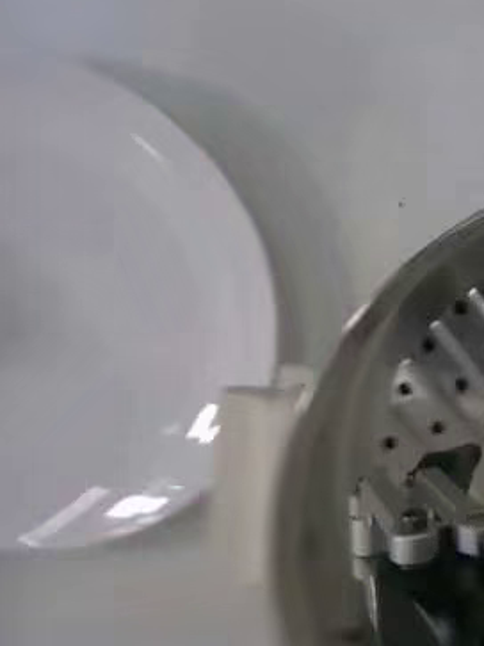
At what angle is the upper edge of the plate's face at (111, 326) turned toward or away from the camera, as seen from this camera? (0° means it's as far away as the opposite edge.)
toward by 12 deg

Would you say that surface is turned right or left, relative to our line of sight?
left

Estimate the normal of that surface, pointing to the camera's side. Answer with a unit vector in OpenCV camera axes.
x=-0.39, y=0.17, z=-0.90

